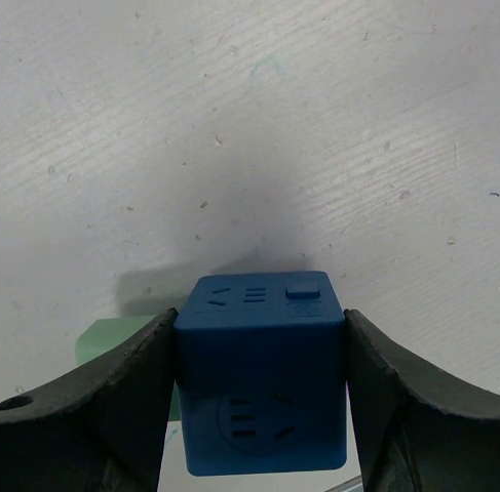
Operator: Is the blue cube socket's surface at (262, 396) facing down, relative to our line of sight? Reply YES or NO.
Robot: YES
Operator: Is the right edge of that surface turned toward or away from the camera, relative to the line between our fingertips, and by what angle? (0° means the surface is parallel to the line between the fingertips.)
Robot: away by 1 deg
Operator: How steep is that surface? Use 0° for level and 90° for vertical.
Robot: 7 deg
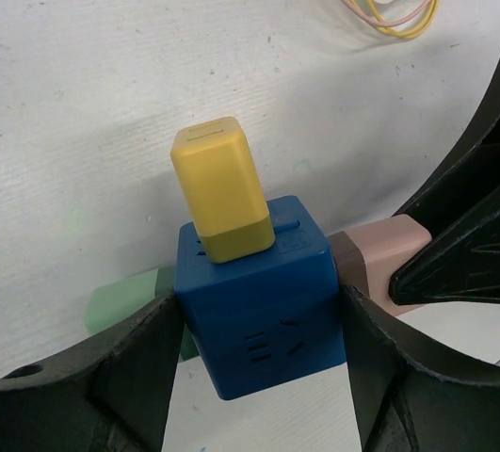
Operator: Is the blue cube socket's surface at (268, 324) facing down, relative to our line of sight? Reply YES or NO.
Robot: YES
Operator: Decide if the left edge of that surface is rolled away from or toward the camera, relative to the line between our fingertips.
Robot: toward
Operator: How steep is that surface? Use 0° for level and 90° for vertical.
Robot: 19 deg
